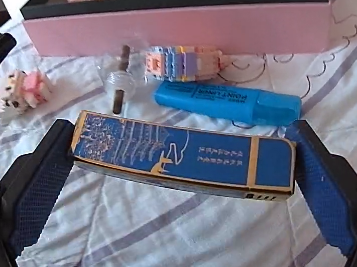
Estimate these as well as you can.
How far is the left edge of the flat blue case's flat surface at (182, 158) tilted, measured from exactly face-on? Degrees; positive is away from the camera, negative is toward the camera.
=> 4
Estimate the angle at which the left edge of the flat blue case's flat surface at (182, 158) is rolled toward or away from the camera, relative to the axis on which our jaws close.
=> 5 degrees away from the camera
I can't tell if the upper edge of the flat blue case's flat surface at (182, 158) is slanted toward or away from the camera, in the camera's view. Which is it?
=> away from the camera
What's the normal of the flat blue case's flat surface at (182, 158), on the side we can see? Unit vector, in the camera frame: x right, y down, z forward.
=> [-0.08, -0.38, -0.92]
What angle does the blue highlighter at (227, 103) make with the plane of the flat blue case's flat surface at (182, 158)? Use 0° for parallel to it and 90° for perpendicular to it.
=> 14 degrees
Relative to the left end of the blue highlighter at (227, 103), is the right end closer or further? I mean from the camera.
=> closer
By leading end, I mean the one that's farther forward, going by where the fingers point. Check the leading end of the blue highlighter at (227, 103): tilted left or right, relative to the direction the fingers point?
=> left
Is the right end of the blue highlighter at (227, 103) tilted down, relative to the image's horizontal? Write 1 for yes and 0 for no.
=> 1
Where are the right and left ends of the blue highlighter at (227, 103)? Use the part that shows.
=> (300, 115) and (154, 89)
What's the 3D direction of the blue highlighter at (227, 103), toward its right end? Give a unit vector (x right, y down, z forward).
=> [0.88, 0.23, -0.43]
